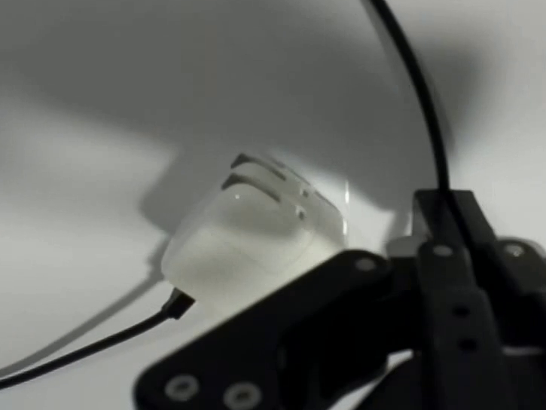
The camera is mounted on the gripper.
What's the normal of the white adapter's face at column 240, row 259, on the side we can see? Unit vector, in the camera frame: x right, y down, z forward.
[-0.15, 0.51, -0.84]
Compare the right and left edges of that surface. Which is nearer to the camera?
right
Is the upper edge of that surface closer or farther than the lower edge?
closer
